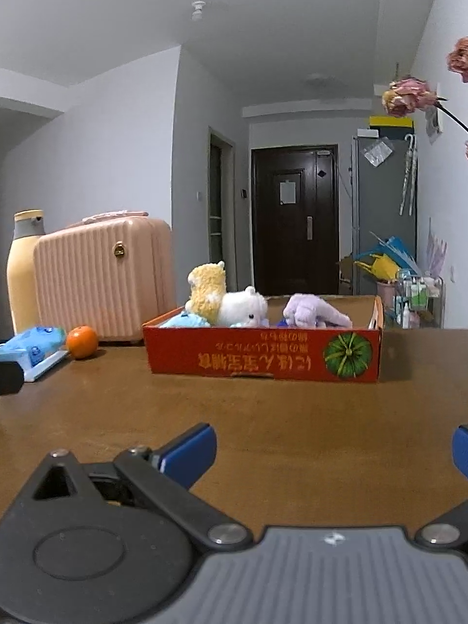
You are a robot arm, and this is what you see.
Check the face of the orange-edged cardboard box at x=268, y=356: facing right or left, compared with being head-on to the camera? Left.
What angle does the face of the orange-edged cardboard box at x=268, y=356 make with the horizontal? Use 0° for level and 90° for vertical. 87°.
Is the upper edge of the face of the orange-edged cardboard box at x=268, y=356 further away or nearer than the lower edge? Nearer.
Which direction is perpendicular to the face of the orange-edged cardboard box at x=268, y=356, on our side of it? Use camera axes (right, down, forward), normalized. [-0.35, 0.27, -0.90]
